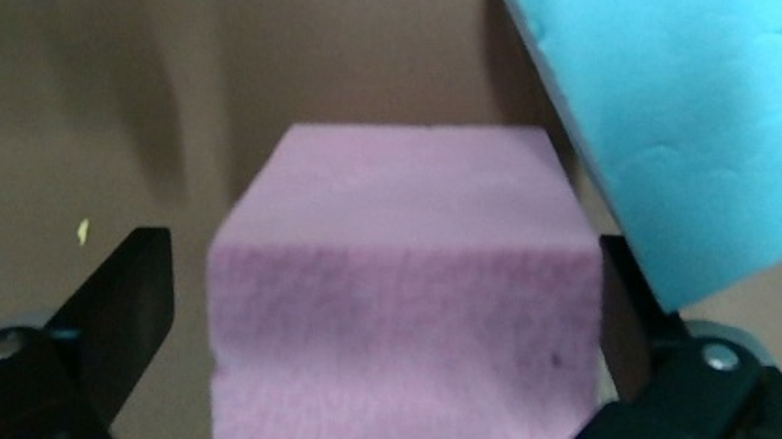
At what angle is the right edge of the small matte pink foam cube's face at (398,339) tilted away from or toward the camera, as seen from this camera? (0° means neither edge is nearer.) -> 2° toward
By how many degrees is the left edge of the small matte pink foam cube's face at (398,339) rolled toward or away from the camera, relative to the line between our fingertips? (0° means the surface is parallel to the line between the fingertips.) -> 0°
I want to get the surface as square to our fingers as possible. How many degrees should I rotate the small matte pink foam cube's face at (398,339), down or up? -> Turn it 1° up
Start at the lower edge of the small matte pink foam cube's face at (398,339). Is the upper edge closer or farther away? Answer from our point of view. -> Closer
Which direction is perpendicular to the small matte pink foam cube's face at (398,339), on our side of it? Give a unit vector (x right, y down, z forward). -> x=-0.05, y=0.39, z=-0.92
